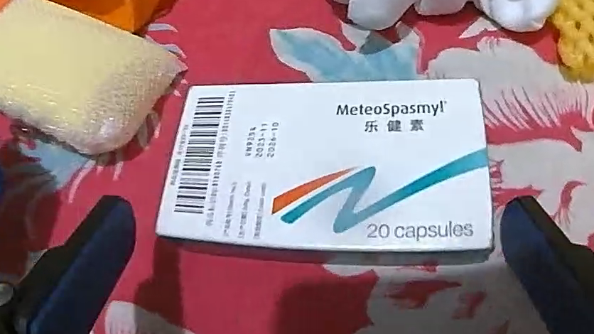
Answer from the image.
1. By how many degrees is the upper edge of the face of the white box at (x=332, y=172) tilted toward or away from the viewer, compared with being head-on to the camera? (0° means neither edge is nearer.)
21 degrees away from the viewer
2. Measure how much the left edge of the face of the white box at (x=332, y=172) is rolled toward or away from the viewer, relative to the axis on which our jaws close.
10 degrees away from the viewer
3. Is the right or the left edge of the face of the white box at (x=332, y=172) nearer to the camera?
the right edge
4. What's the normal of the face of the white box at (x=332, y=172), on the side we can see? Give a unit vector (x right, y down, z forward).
x=-0.22, y=-0.36, z=-0.91
